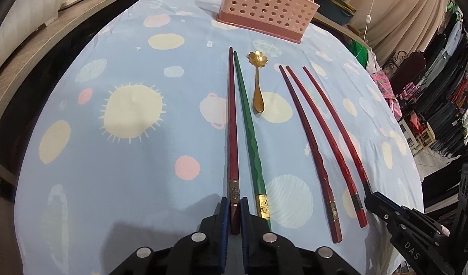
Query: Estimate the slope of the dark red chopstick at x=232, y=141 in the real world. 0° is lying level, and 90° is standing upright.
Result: 1 degree
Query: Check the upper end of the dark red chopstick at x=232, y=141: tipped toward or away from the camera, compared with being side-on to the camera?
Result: away from the camera
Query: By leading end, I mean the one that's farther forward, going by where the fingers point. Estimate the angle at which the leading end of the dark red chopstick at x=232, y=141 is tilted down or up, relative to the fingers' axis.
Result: up by 46 degrees
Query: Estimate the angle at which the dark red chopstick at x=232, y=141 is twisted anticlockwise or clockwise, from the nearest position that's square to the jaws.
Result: anticlockwise by 2 degrees
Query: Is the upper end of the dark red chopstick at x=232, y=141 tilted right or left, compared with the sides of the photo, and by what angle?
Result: left by 1 degree
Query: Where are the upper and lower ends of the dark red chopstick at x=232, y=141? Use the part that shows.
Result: x=230, y=47 and x=235, y=235
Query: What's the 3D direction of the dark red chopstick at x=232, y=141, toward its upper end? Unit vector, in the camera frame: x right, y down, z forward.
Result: (-0.02, -0.83, 0.56)
